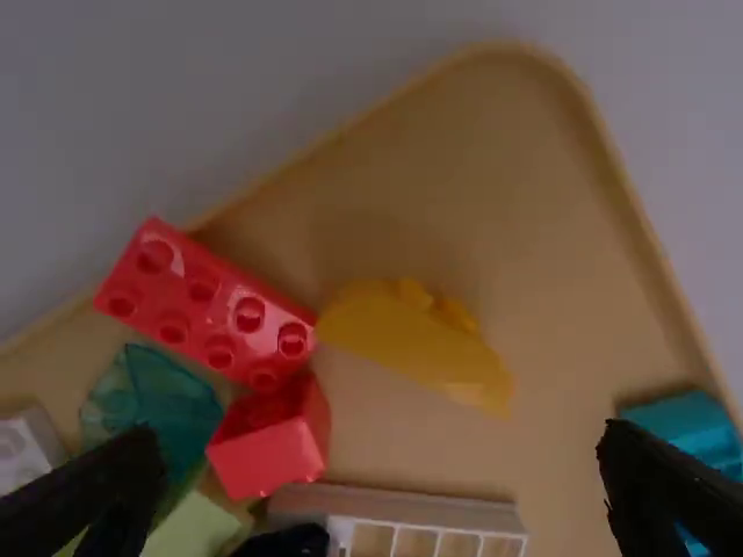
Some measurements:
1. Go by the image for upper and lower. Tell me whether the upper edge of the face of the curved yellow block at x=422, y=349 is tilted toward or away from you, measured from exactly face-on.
Toward.
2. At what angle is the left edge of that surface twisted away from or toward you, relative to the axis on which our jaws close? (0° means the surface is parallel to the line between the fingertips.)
5° toward.
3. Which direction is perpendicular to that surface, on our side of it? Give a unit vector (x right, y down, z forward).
x=0.06, y=0.10, z=-0.99
